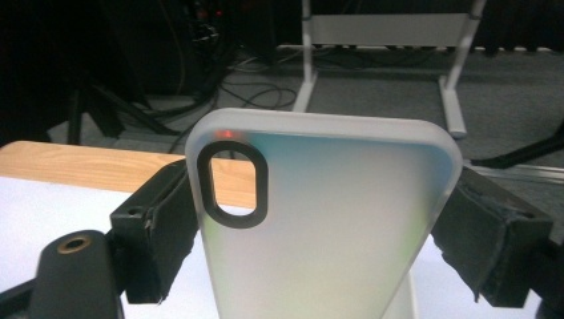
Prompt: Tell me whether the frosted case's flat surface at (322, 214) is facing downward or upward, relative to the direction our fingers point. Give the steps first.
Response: Normal (right, down, forward): (-0.03, 0.53, -0.85)
Fingers: (-0.01, -0.30, 0.95)
Result: down

